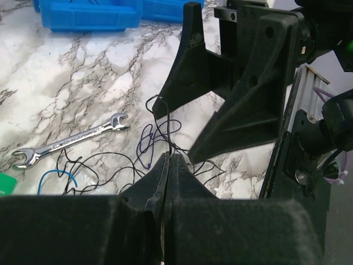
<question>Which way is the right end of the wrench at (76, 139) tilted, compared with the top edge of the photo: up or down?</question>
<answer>up</answer>
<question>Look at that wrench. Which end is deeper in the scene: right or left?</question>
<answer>the right end</answer>
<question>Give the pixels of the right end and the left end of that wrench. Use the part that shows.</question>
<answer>(128, 118) and (11, 164)</answer>
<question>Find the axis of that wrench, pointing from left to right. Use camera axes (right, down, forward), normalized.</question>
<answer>(0.74, -0.37, 0.56)</answer>
